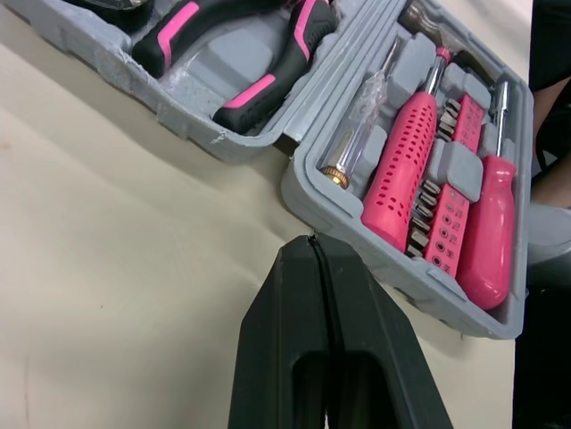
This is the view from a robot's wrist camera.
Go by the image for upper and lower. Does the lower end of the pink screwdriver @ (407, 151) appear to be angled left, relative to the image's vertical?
Yes
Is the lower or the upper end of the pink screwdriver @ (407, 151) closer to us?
The lower end
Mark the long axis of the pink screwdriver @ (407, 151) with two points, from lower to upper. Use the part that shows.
(376, 242) and (442, 47)
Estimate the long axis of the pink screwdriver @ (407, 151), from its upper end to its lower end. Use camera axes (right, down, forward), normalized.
[-0.41, 0.73, -0.55]
